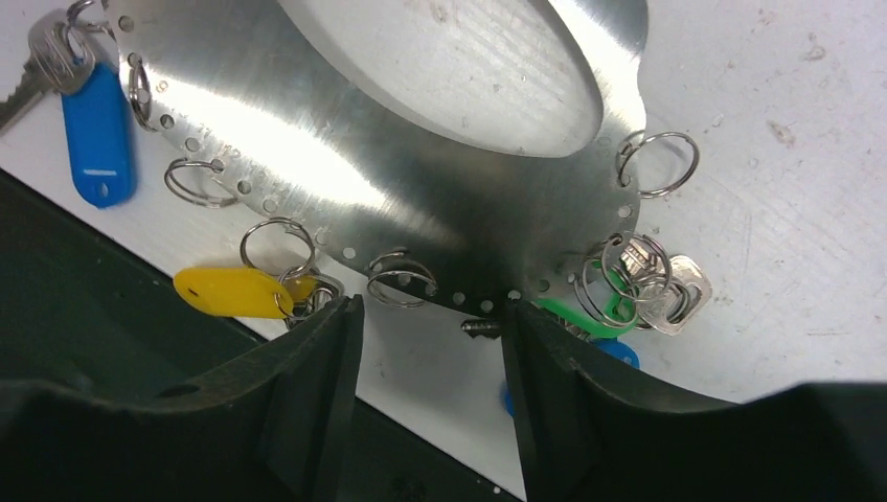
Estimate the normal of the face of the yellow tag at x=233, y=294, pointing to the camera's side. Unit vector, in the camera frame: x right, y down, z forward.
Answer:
(-0.13, 0.52, -0.84)
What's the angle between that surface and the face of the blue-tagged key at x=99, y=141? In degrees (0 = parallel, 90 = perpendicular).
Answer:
20 deg
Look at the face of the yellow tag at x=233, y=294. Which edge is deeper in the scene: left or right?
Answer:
left
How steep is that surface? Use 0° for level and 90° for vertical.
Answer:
17 deg
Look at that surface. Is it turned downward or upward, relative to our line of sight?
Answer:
down
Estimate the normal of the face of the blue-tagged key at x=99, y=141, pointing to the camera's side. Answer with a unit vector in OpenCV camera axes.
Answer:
(-0.07, 0.21, -0.98)
